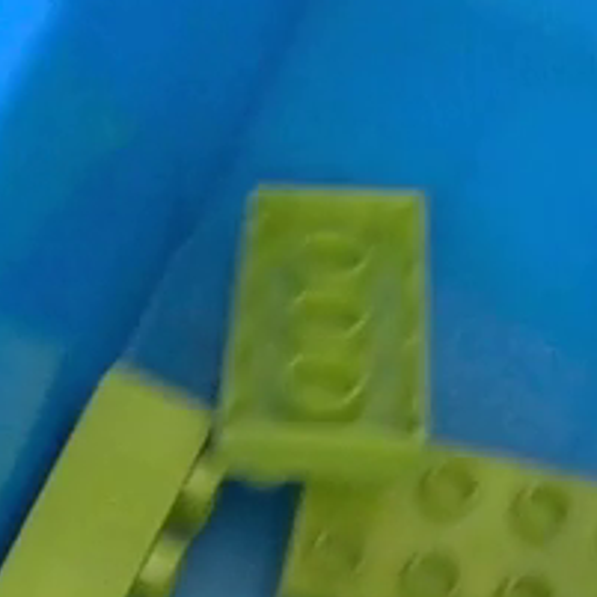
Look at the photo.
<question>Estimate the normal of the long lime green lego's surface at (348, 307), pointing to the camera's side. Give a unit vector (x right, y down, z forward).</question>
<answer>(0.02, -0.75, -0.66)</answer>
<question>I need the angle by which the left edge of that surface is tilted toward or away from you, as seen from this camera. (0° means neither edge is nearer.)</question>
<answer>4 degrees toward.</answer>
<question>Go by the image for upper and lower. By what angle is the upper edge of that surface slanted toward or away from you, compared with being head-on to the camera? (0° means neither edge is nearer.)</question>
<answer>48 degrees away.</answer>
